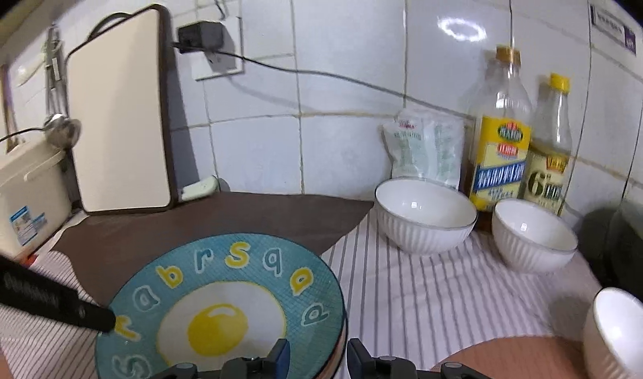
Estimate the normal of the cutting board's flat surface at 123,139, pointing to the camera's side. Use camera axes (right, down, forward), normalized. x=-0.17, y=0.25, z=-0.95
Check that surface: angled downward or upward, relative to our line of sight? downward
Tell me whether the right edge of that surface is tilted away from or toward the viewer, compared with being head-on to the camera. toward the viewer
